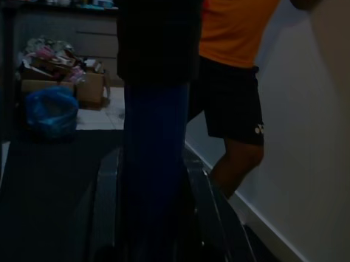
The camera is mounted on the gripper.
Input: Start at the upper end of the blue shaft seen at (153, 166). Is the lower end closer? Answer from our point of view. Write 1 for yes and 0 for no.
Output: 0
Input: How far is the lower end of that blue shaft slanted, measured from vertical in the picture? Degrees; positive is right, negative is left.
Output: -3
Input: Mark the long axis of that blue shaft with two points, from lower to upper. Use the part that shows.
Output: (148, 261) and (157, 83)
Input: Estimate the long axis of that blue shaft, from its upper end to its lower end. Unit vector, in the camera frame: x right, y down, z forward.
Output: x=-0.07, y=0.90, z=0.42
